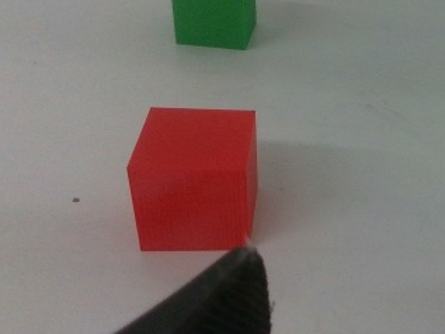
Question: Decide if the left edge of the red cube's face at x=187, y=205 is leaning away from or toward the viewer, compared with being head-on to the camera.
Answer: Away

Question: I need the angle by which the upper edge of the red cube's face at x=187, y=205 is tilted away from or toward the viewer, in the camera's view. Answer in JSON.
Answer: {"direction": "toward", "degrees": 42}

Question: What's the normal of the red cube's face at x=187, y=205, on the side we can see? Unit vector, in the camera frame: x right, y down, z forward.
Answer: x=-0.08, y=0.63, z=-0.77

